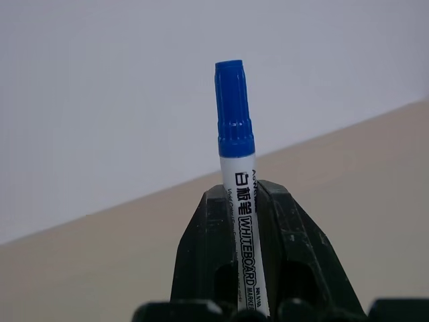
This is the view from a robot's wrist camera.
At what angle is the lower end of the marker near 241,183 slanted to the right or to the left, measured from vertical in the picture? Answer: 7 degrees right
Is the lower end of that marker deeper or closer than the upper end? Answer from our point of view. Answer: Deeper
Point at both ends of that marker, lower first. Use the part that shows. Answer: 257,316 and 226,61
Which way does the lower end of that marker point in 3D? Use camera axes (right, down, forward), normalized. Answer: (0.13, 0.98, 0.18)
